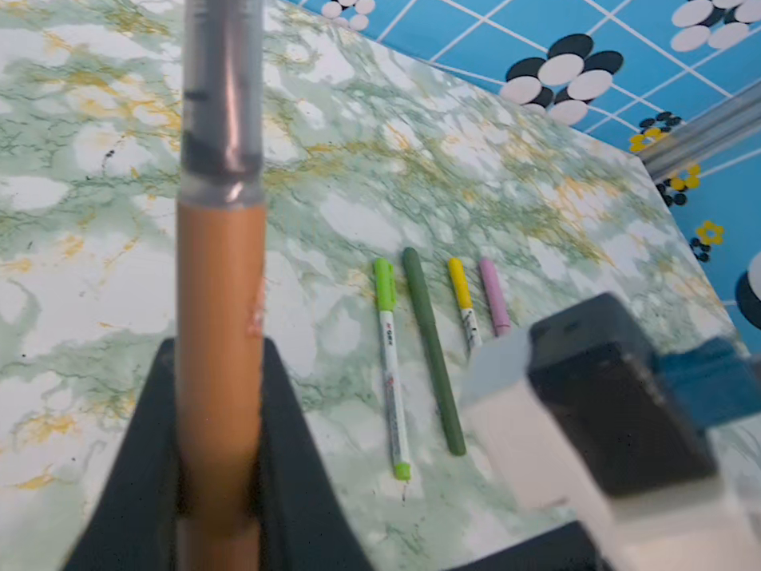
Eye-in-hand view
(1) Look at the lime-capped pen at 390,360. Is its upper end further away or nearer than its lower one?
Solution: Further away.
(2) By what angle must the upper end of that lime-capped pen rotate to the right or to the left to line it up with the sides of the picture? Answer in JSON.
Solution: {"turn": "right", "degrees": 5}
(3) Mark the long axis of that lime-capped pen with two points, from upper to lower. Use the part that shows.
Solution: 381,258 and 401,479
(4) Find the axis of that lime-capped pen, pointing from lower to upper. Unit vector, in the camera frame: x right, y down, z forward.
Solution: x=-0.04, y=-0.91, z=0.41
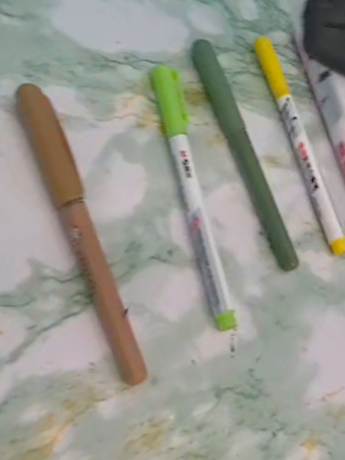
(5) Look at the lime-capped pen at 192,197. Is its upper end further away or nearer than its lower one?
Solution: Further away.
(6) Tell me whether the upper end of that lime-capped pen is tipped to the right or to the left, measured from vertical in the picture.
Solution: Left.
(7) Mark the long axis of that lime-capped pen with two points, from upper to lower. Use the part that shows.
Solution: 160,65 and 225,331
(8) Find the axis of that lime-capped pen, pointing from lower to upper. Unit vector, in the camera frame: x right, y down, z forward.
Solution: x=-0.24, y=-0.94, z=0.26
